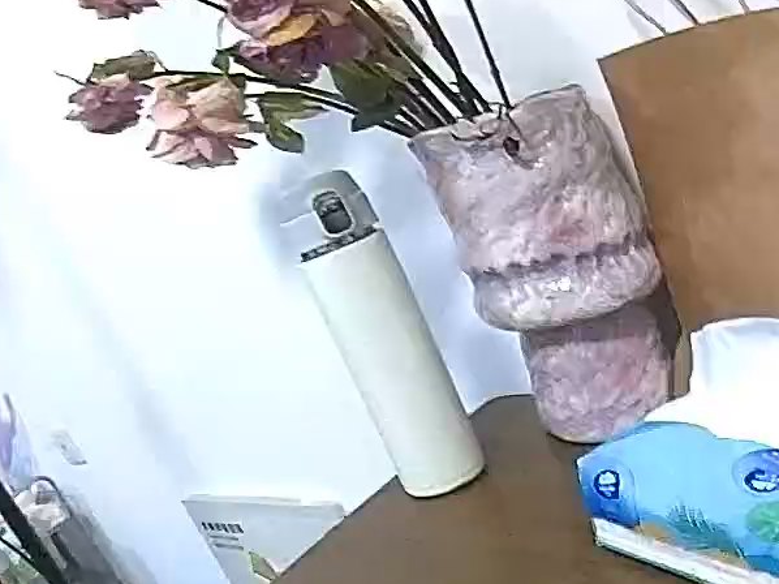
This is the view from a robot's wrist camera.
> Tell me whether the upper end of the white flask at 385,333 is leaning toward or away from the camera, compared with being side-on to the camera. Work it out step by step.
Ends: upper 314,177; lower 449,494
Axis, lower to upper (right, down, forward): [-0.36, -0.92, -0.18]
Result: Toward.
